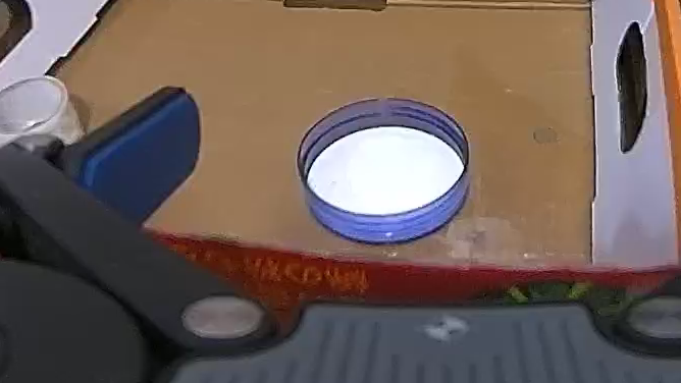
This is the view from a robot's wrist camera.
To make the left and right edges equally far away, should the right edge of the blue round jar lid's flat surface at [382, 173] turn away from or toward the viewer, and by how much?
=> Turn it away from the viewer by 6°.
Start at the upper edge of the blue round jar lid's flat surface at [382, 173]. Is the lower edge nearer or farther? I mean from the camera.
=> Nearer.
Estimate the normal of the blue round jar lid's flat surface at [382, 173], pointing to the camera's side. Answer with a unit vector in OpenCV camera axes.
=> x=-0.11, y=-0.66, z=-0.75
